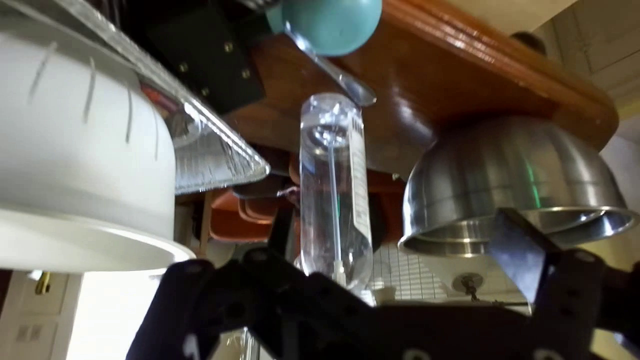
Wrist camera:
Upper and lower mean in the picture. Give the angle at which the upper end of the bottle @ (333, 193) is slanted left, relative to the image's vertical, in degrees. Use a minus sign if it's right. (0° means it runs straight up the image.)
2
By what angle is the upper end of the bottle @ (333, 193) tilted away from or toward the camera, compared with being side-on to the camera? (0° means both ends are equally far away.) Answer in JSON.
{"direction": "away", "degrees": 21}
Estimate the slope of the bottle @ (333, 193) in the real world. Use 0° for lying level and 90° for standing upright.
85°
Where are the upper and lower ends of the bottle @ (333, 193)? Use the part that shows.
(330, 92) and (337, 296)
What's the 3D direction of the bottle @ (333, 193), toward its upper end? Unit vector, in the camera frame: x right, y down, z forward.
(-0.02, -0.93, 0.36)
